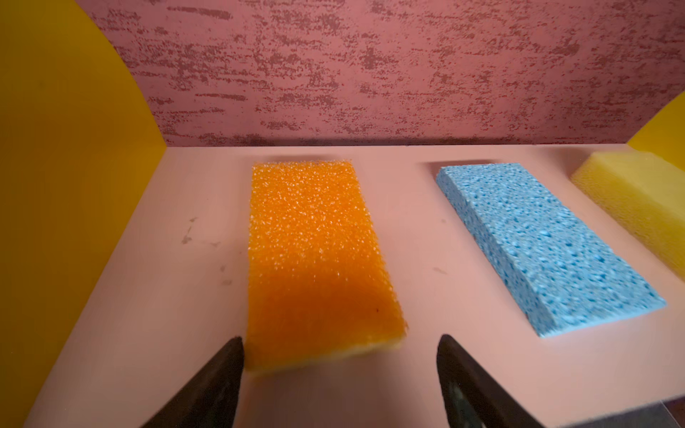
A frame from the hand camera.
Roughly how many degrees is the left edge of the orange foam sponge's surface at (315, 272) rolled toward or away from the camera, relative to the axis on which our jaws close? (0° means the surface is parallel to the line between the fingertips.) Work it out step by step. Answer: Normal (right, down, forward): (0.07, -0.66, -0.75)
Line between the fingertips: (1.00, 0.00, 0.02)
Result: Toward by 3°.
